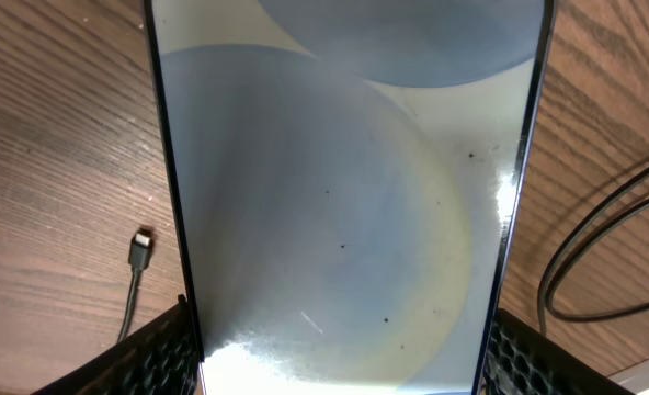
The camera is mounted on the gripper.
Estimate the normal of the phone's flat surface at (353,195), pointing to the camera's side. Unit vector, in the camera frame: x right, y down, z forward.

(-0.05, 0.37, -0.93)

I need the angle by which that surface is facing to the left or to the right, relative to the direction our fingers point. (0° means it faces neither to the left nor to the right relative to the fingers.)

0 deg.

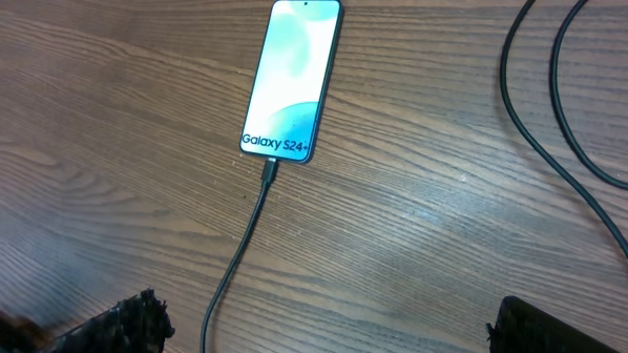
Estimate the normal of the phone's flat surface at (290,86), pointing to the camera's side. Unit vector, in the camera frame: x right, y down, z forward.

(-0.37, -0.15, -0.92)

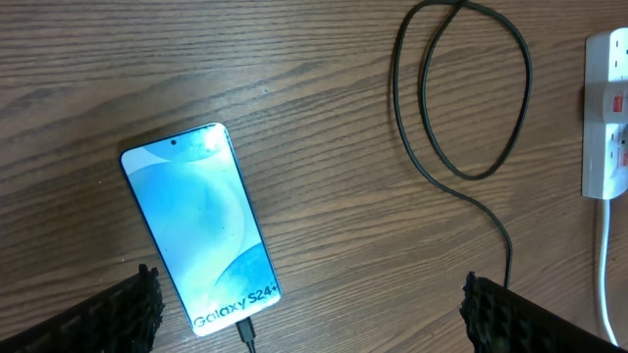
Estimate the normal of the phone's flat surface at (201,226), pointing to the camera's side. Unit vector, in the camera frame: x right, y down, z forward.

(0.35, 0.17, -0.92)

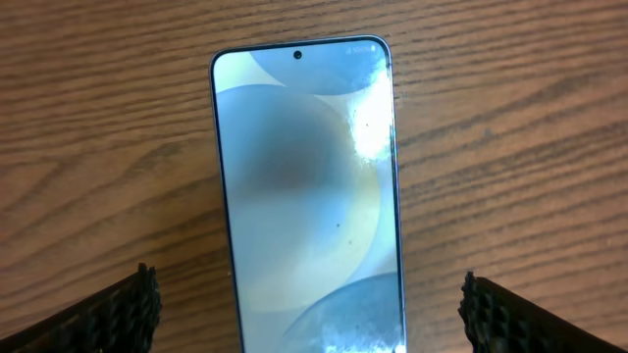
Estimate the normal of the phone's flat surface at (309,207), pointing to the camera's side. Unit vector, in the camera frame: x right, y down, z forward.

(-0.01, 0.09, -1.00)

